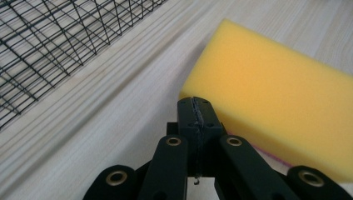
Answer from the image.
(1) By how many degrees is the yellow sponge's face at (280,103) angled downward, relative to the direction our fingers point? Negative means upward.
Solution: -41
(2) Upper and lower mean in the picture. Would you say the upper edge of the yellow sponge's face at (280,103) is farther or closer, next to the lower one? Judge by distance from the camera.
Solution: Farther.
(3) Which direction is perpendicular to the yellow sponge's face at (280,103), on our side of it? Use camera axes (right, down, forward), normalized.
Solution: [0.04, -0.39, -0.92]
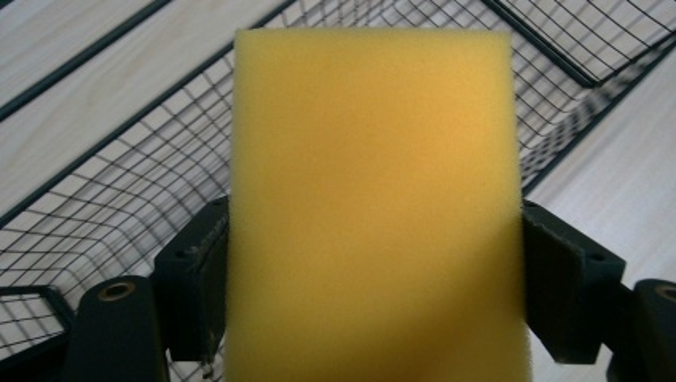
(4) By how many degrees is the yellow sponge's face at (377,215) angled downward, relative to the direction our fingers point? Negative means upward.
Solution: -21
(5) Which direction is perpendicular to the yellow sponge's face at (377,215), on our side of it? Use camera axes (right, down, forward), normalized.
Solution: [0.03, -0.06, -1.00]
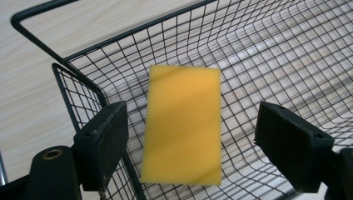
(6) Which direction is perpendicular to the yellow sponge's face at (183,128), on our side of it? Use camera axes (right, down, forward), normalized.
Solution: [0.00, -0.24, -0.97]
